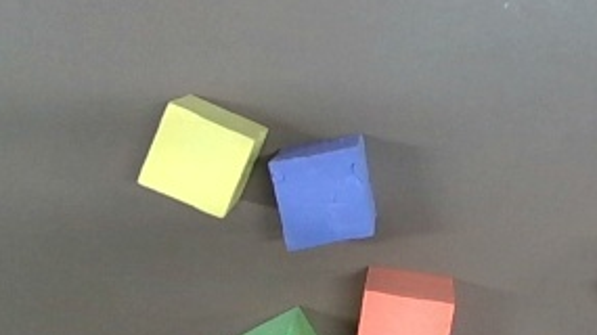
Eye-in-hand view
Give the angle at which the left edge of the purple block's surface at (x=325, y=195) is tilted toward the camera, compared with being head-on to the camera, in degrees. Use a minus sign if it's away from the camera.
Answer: -7
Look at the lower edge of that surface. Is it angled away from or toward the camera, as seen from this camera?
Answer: Away.
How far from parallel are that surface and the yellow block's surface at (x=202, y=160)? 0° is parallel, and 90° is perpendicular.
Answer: 1°.
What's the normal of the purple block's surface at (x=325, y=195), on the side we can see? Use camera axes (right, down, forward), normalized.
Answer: (-0.15, 0.18, -0.97)
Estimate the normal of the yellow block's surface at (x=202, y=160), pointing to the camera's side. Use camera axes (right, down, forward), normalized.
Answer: (-0.15, 0.16, -0.98)
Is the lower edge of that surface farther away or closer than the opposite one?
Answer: Farther away.
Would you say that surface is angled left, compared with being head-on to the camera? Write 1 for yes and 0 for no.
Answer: 1
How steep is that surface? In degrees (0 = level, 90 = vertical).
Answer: 1°.
